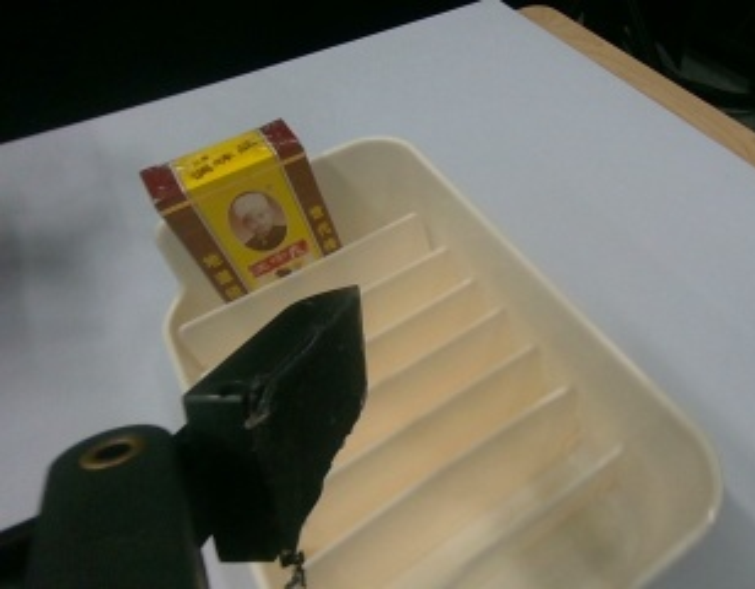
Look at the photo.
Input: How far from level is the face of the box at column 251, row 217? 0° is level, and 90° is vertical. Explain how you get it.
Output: Normal (right, down, forward): x=0.45, y=0.61, z=-0.66
Up: x=-0.21, y=-0.62, z=-0.76
Result: 88°
